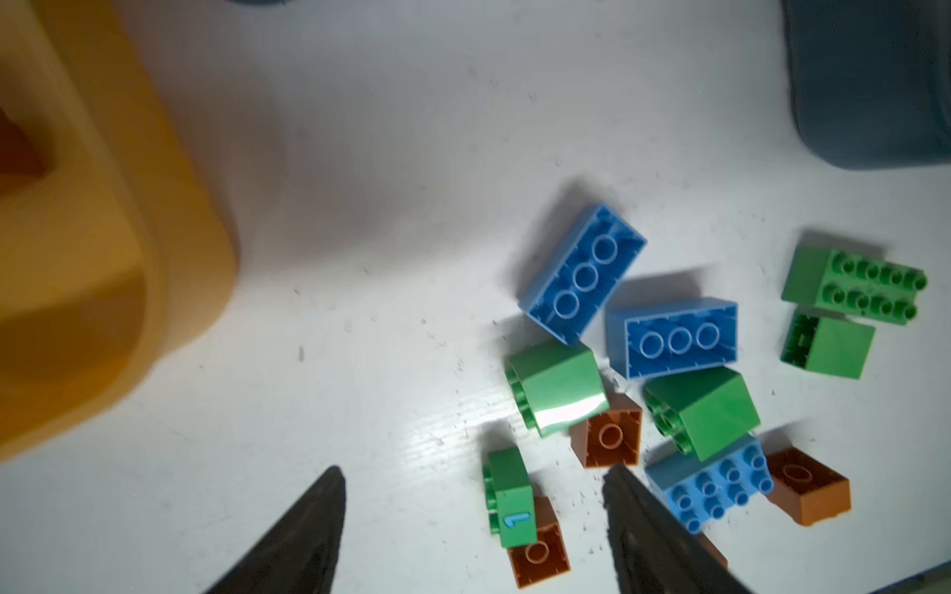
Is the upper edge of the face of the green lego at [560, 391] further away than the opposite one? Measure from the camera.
no

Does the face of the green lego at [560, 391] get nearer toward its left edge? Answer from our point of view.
yes

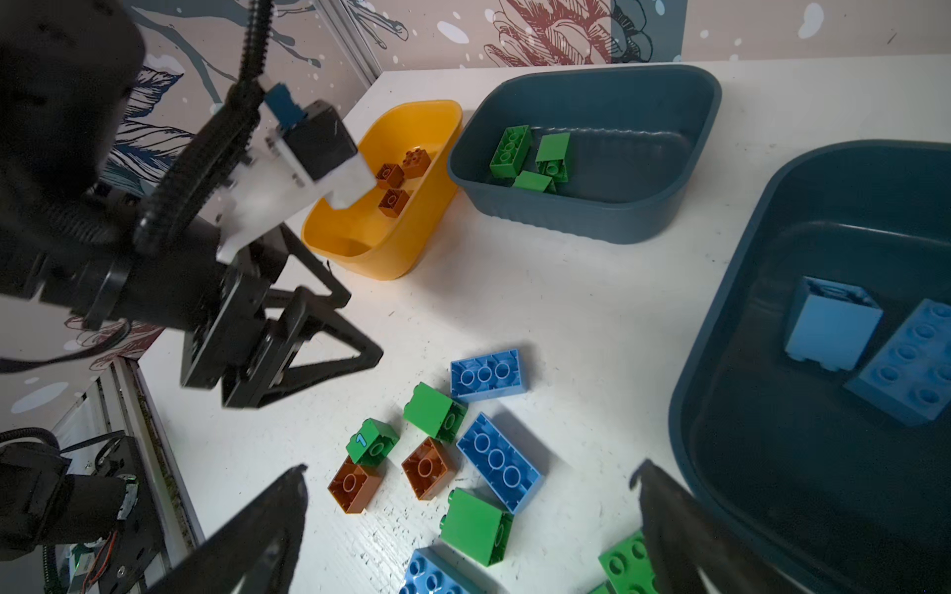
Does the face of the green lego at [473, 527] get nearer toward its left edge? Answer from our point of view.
no

